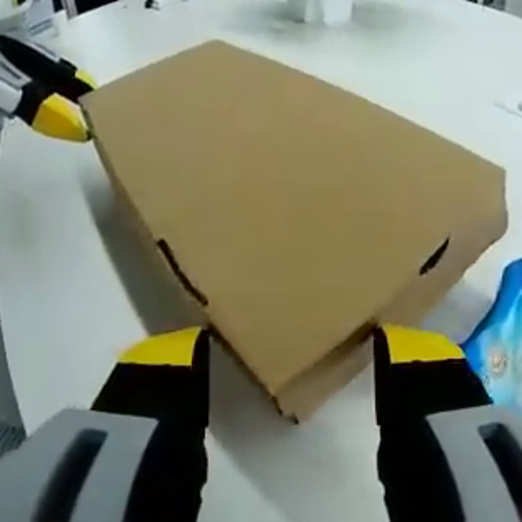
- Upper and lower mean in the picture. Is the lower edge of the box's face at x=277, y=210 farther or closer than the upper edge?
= Closer.
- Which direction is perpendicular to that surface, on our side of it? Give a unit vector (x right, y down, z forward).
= (-0.11, -0.57, -0.81)
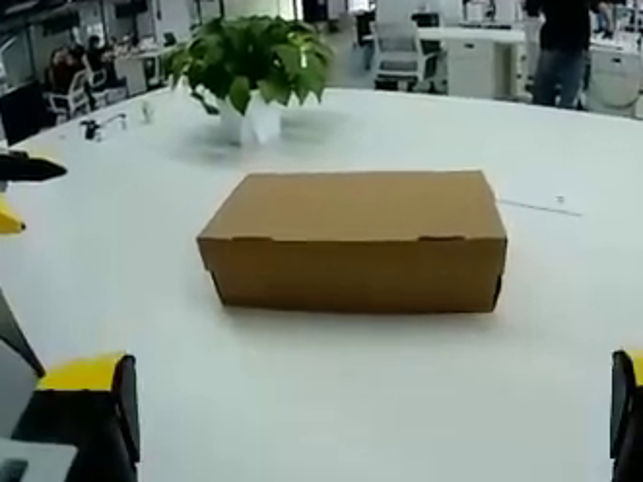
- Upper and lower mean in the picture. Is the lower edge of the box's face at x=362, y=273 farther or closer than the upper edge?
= Farther.
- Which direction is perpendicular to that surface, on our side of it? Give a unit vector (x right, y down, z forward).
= (-0.19, 0.57, -0.80)
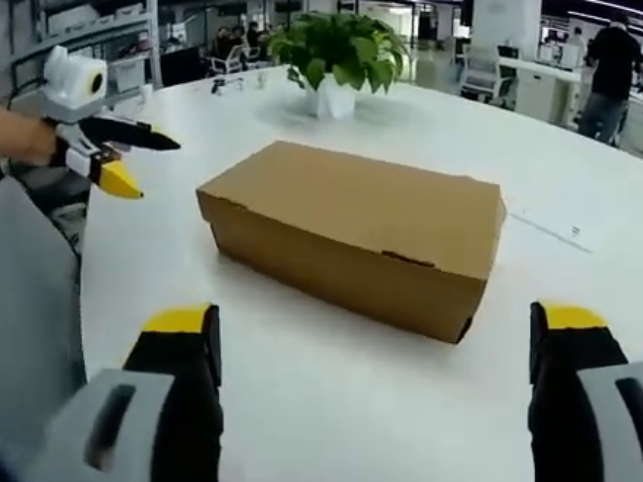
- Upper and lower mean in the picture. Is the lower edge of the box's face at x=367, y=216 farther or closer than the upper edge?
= Closer.
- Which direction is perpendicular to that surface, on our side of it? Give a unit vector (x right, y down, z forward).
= (-0.07, -0.77, -0.64)
